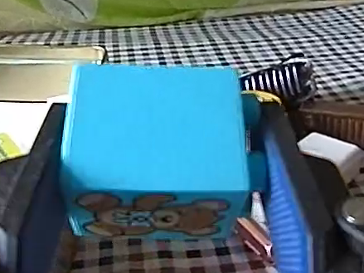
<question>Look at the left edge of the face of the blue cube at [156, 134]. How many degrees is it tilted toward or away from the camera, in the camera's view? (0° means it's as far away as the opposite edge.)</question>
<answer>1 degree toward</answer>
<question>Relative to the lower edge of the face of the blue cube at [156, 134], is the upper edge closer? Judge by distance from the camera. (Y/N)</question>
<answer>N</answer>
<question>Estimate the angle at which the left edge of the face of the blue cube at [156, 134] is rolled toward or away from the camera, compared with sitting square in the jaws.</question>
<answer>1 degree toward</answer>
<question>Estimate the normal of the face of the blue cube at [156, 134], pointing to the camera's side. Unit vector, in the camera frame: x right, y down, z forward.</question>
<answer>(0.06, -0.48, -0.87)</answer>
